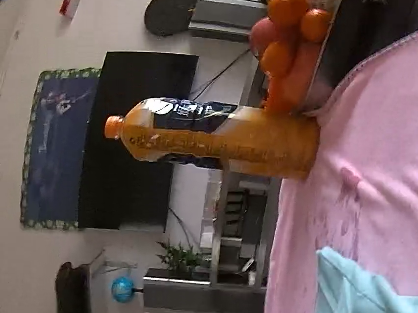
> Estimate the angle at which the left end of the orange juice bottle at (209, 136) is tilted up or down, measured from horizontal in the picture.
Up by 8°.
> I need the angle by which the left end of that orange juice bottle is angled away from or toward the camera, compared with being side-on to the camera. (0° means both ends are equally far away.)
Away from the camera by 5°.
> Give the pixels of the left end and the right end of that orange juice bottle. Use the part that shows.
(105, 125) and (315, 156)
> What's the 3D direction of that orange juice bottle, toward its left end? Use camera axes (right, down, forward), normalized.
(-0.98, -0.18, 0.07)
